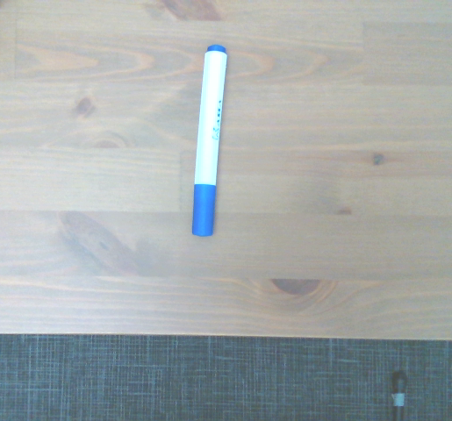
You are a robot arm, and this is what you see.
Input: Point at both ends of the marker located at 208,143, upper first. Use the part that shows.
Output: 215,44 and 201,236
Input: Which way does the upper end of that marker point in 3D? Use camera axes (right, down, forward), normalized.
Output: x=0.07, y=-1.00, z=0.04
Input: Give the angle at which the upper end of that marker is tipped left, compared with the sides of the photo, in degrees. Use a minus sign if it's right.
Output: -4
